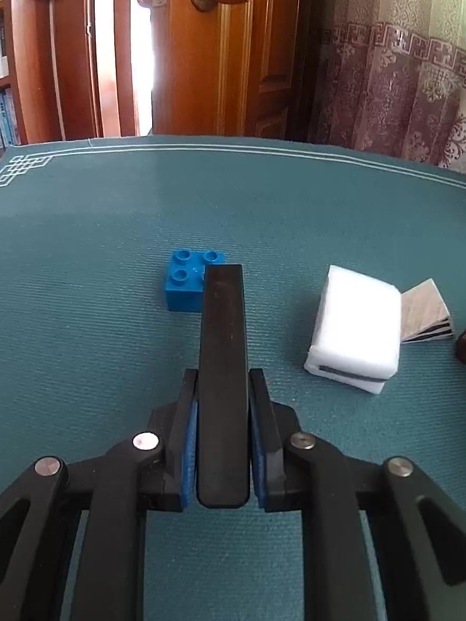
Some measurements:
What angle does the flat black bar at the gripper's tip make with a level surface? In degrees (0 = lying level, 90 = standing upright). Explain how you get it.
Ends: upper x=224, y=264; lower x=223, y=508
Axis, lower to upper (right, down, forward): x=-0.02, y=-0.81, z=0.58
Up: x=0.07, y=-0.63, z=-0.77
Result: 3 deg
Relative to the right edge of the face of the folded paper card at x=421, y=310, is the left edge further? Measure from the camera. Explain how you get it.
Normal (right, down, forward): x=-0.65, y=-0.37, z=-0.67
Result: yes
